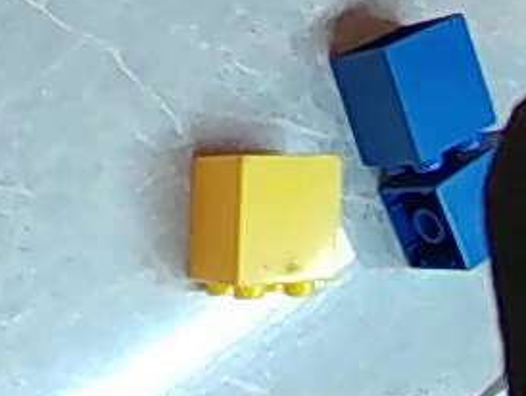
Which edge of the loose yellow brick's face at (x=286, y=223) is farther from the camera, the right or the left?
right
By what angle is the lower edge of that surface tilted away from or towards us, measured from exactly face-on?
5 degrees away
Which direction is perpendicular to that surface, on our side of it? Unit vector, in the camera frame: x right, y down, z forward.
(0.45, 0.06, -0.89)
